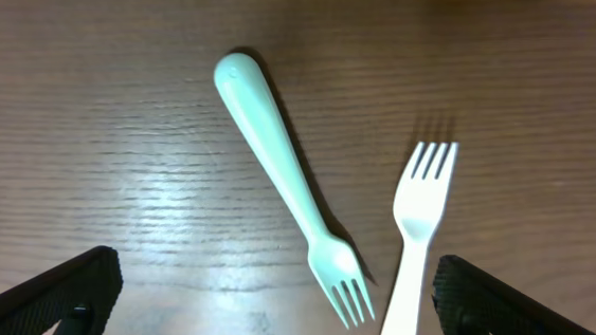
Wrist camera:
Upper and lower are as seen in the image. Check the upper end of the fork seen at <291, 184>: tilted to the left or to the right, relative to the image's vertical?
left
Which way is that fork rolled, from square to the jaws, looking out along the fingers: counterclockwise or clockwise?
CCW
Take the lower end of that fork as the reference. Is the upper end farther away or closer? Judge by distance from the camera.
closer
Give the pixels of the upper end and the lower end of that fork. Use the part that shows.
<226, 56> and <362, 324>
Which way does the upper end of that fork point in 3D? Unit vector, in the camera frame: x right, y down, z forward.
(-0.41, -0.84, -0.34)
